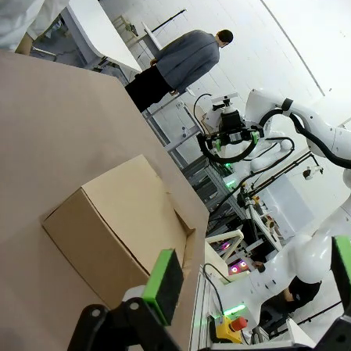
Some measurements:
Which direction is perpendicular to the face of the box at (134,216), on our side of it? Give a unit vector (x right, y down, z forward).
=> [0.82, -0.52, -0.24]
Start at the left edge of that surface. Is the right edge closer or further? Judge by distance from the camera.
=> Further.
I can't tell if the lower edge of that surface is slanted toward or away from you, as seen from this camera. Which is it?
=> Toward me.
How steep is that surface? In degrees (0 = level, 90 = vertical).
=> 3 degrees.
